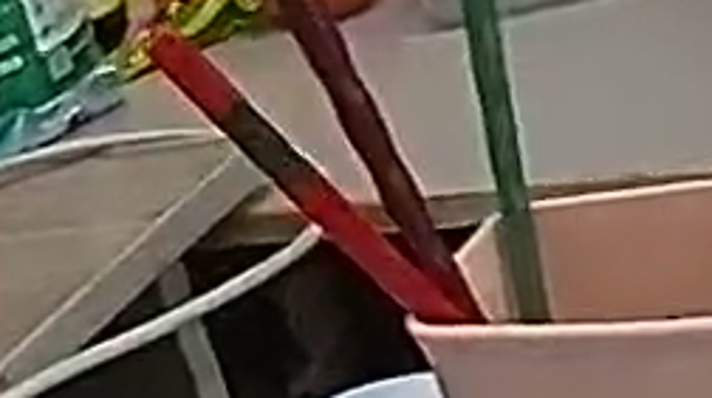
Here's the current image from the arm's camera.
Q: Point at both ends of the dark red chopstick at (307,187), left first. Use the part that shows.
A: (152,36) and (465,335)
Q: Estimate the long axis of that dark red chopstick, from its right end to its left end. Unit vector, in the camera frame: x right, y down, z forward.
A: (-0.68, -0.64, -0.36)
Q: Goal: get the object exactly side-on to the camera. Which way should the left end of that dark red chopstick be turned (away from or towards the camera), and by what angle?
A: turn it away from the camera by 20 degrees
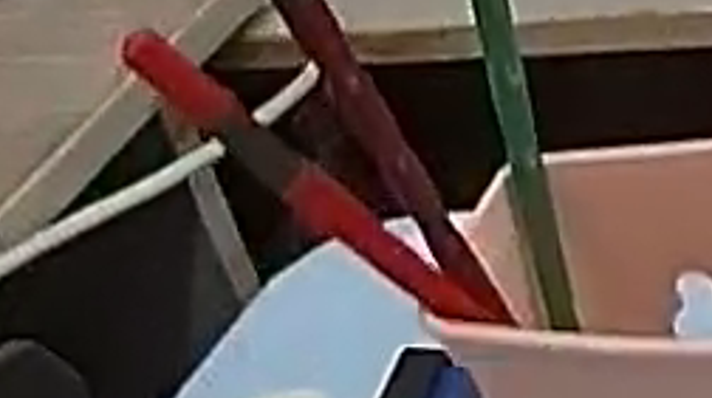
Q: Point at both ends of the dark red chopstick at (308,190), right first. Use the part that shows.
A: (494,336) and (126,39)
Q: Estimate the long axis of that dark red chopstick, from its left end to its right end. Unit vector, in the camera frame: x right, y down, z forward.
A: (0.70, 0.56, 0.44)
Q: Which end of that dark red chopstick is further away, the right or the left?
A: right
